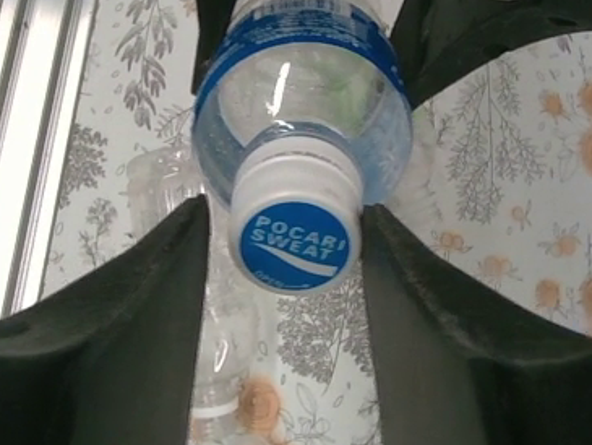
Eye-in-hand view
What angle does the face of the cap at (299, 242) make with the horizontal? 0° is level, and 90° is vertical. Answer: 39 degrees
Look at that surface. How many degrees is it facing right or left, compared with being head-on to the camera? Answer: Left by 1 degree
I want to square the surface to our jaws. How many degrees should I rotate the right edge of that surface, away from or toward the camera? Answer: Turn it away from the camera by 2 degrees
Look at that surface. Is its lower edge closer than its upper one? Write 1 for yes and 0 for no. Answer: 0
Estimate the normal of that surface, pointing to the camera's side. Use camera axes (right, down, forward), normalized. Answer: x=-0.02, y=0.50, z=-0.86
